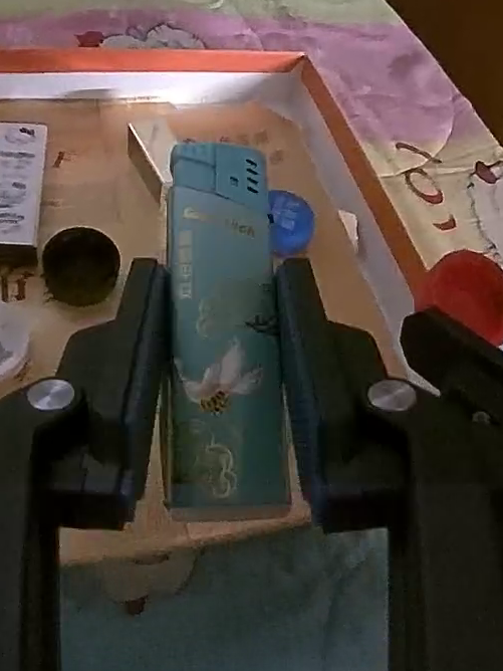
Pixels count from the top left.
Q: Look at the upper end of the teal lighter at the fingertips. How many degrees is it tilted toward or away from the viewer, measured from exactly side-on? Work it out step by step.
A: Ends: upper <216, 141>; lower <229, 516>
Axis, lower to upper (right, down, forward): x=-0.06, y=-0.92, z=0.38
Result: 25° away from the viewer
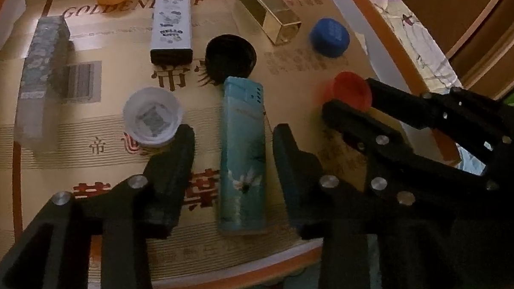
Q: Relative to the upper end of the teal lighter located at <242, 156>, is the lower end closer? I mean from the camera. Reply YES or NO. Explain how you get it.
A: Ends: lower <240, 234>; upper <242, 76>
Axis, upper to lower (right, down, forward): x=0.02, y=0.96, z=-0.29
Result: YES
